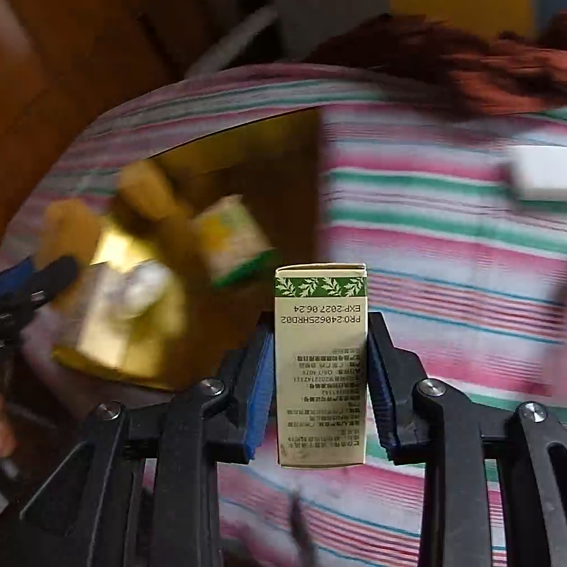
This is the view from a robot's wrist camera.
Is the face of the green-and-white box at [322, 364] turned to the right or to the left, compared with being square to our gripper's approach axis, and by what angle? to the right by 3 deg
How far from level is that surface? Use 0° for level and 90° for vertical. 32 deg
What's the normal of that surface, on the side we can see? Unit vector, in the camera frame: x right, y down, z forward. [-0.05, -0.05, -1.00]
